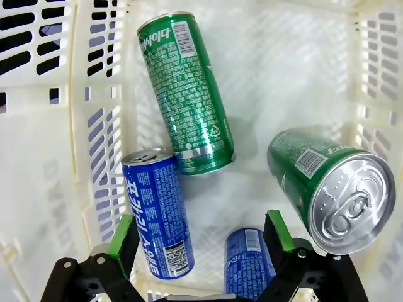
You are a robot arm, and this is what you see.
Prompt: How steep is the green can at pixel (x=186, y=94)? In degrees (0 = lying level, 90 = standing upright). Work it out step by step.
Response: Ends: lower (x=210, y=173); upper (x=163, y=15)
Axis, upper to lower (right, down, forward): x=0.28, y=0.94, z=0.21
Up: x=-0.10, y=0.25, z=-0.96
Result: 0 degrees

